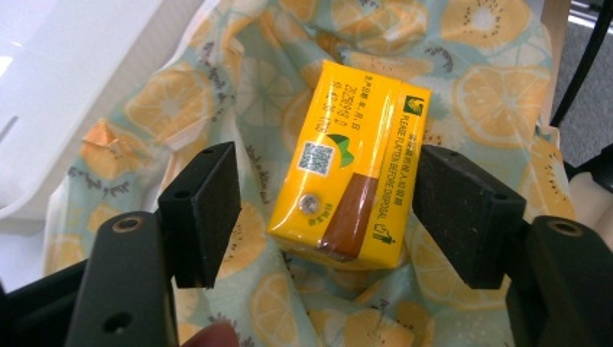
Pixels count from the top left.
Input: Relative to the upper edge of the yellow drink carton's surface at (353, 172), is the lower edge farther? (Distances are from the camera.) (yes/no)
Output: no
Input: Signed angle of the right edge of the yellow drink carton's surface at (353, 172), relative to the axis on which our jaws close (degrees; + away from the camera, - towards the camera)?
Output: 3
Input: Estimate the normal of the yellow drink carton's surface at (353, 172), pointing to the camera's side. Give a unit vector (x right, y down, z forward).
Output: (0.05, -0.28, -0.96)
